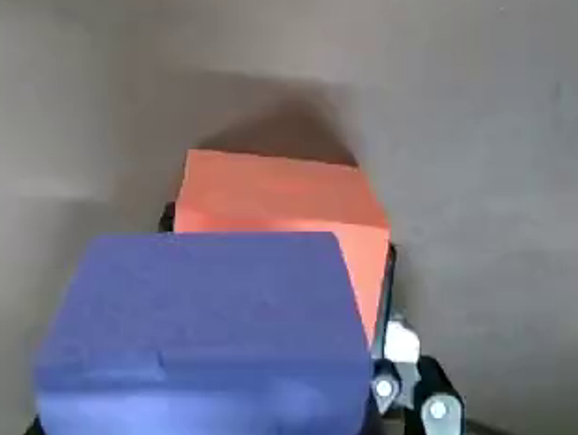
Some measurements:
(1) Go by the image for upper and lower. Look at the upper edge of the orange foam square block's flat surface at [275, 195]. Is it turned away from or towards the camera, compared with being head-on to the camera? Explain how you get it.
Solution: Normal (right, down, forward): [0.10, -0.95, -0.30]
Result: Away from the camera
